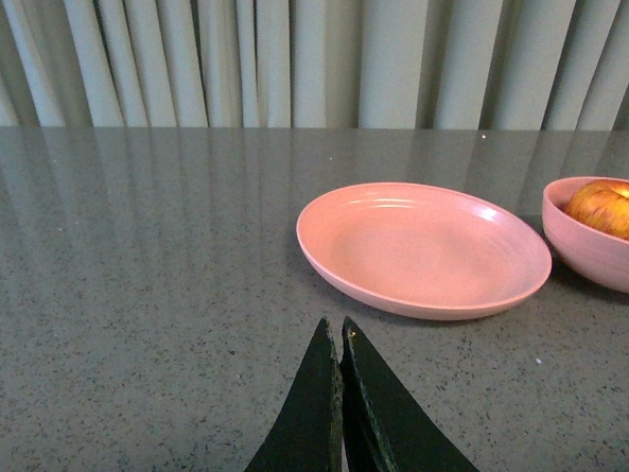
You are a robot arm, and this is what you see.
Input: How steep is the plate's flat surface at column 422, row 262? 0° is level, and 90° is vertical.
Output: 2°
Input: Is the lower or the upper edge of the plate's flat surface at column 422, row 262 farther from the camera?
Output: upper
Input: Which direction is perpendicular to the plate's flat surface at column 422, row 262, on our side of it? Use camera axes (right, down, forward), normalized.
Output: x=0.03, y=-0.86, z=-0.51
